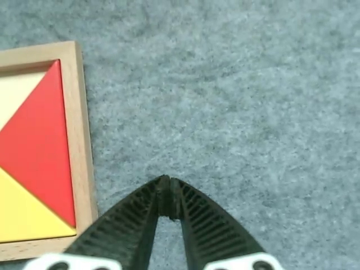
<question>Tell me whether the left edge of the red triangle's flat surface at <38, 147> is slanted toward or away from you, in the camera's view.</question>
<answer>Away.</answer>
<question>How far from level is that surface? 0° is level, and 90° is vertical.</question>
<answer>1 deg.</answer>
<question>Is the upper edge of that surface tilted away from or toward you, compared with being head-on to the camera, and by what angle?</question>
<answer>Away by 3 deg.</answer>
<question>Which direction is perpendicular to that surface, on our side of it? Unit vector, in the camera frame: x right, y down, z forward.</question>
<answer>[-0.09, -0.08, -0.99]</answer>
